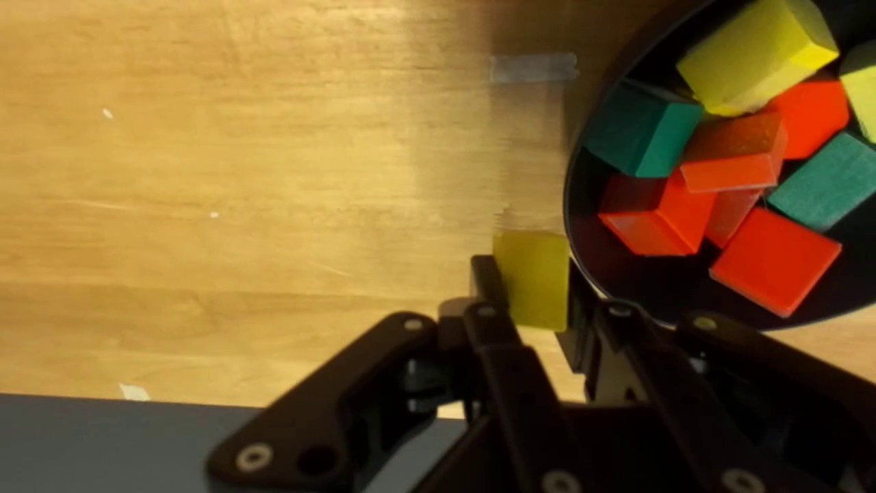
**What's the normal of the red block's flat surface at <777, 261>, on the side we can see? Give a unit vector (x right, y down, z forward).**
[-0.56, -0.30, -0.77]

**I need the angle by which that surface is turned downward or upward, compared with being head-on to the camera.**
16° up

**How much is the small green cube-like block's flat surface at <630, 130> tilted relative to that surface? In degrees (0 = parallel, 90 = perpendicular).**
23°

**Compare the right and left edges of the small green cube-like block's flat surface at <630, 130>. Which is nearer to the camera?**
right

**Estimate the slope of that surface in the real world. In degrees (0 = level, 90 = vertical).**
49°

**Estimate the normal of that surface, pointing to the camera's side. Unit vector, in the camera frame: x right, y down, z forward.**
[-0.69, 0.07, -0.72]

